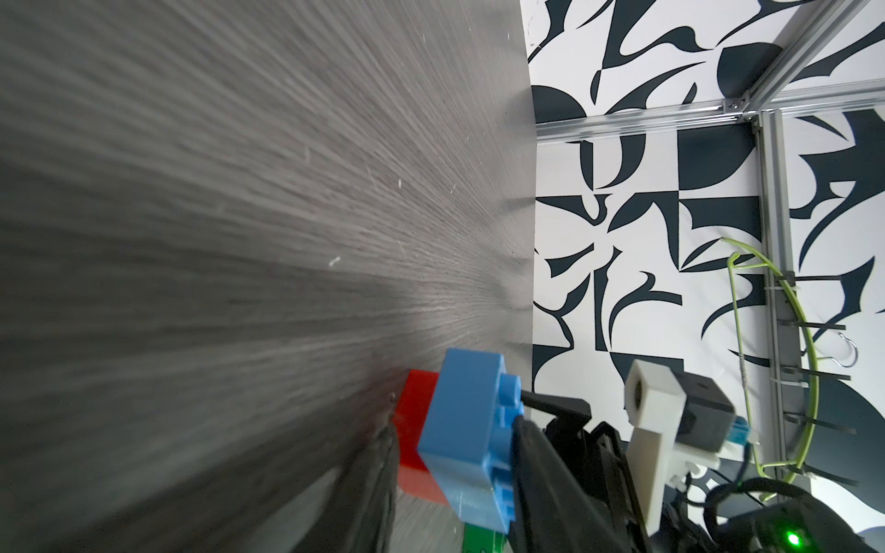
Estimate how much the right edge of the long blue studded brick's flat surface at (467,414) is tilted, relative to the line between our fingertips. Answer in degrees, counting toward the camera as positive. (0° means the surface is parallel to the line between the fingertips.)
7
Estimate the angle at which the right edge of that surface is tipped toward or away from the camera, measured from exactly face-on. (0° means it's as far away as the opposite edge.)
Toward by 5°
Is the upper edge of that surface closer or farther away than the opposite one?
Farther away
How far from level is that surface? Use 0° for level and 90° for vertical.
84°
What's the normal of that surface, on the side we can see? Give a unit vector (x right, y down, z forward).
[-0.15, -0.64, -0.75]
